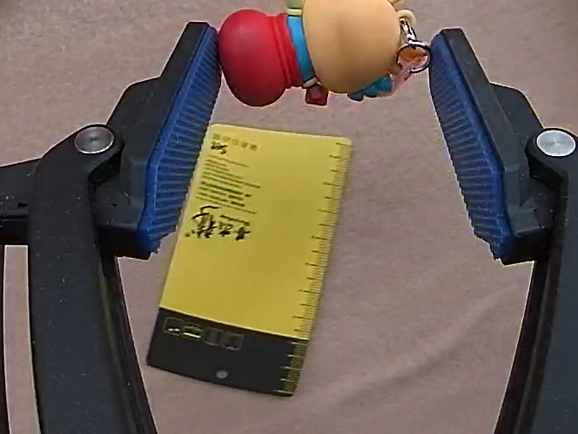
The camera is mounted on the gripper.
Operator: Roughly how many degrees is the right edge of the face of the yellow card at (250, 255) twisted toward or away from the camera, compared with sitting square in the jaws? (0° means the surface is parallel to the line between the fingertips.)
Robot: 14° away.
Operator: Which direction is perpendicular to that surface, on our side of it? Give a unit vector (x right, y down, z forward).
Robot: [0.19, 0.06, -0.98]
